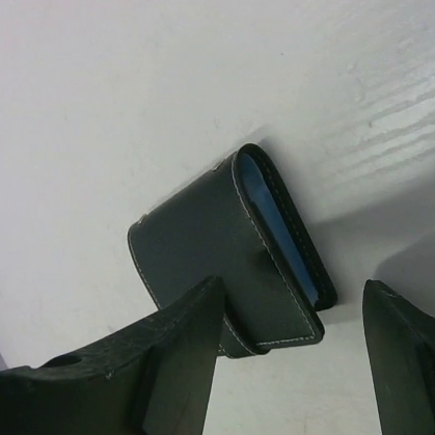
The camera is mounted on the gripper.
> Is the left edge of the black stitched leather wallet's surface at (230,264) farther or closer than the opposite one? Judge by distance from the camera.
farther
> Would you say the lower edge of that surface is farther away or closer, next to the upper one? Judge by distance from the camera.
farther away
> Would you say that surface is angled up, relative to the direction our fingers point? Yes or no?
yes
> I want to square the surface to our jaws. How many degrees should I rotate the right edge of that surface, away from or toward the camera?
turn it 36 degrees away from the camera
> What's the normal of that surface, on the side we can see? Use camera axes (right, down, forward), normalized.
(-0.72, 0.31, -0.62)
